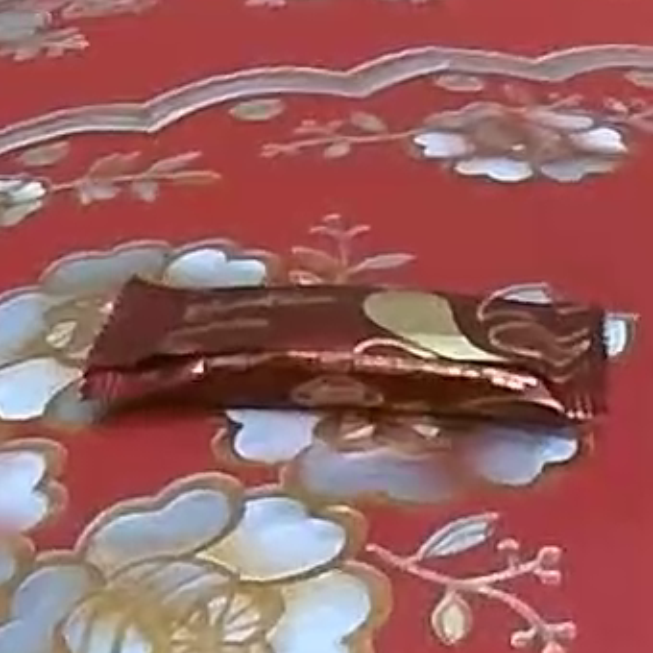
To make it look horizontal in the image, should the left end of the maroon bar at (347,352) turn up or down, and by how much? Turn it 3 degrees down.
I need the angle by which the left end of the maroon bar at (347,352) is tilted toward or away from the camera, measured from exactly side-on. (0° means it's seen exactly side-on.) 10 degrees away.
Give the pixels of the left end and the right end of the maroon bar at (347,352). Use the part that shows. (83,351) and (610,375)
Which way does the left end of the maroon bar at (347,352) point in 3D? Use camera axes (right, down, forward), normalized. (-0.98, -0.05, 0.18)
